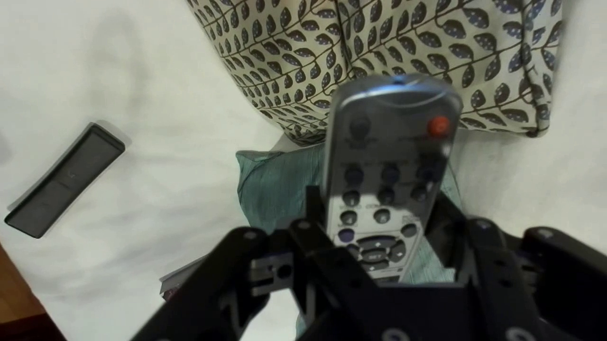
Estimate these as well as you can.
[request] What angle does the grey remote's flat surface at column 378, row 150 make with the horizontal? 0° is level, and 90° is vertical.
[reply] 10 degrees.
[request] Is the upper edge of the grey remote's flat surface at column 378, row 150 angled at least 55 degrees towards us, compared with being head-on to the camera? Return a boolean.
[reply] False
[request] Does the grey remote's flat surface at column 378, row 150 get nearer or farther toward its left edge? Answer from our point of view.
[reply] Nearer.
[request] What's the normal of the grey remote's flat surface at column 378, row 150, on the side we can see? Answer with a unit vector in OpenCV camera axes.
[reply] (0.07, 0.55, -0.83)
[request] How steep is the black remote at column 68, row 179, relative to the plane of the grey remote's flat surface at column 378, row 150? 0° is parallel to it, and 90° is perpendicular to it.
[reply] 12 degrees.
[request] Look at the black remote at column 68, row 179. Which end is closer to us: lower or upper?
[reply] Upper.
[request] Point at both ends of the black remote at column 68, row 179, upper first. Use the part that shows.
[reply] column 109, row 132 and column 22, row 231
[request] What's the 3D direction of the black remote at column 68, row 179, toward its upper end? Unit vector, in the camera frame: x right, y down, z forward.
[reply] (0.70, -0.70, -0.14)
